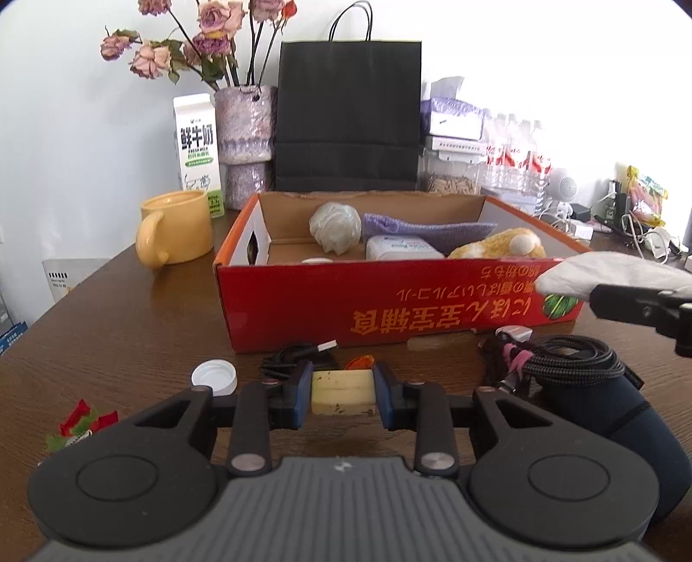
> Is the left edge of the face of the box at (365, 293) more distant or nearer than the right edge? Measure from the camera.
Nearer
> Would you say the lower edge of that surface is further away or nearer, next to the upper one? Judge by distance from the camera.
Further away
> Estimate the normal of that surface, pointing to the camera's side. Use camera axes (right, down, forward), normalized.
x=0.14, y=0.50, z=-0.85
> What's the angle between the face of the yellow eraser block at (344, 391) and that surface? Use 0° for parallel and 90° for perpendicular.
77°
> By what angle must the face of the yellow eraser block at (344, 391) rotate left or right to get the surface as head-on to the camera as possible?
Turn it 5° right
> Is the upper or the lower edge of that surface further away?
The upper edge
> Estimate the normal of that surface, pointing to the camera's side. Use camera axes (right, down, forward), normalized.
x=-0.07, y=-0.71, z=-0.70
